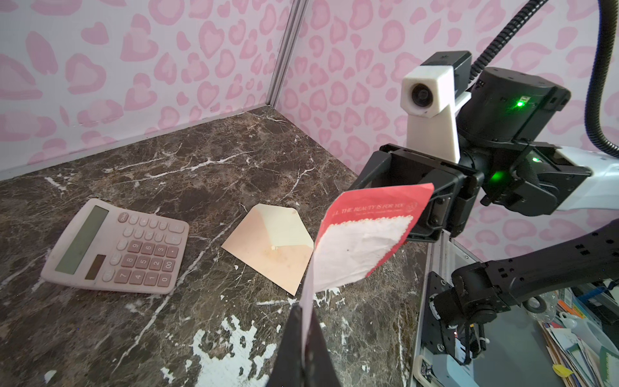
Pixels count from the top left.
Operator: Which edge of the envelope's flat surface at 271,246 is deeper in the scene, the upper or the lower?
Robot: the upper edge
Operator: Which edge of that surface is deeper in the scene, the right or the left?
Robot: the right edge
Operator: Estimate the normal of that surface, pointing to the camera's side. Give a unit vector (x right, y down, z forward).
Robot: x=0.41, y=-0.64, z=-0.65
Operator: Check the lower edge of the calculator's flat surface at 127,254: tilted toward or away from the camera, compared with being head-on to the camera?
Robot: toward the camera
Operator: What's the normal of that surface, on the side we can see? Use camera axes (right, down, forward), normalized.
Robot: x=0.52, y=-0.62, z=-0.59
